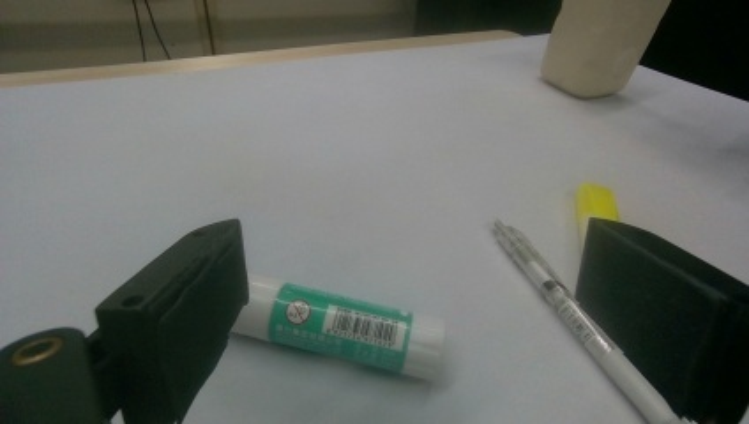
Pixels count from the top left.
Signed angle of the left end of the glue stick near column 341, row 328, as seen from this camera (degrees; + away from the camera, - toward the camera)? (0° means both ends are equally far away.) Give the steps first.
Ends: left column 240, row 305; right column 441, row 350
Axis, right to left (right, down, forward): [-0.98, -0.19, 0.09]
Result: 7
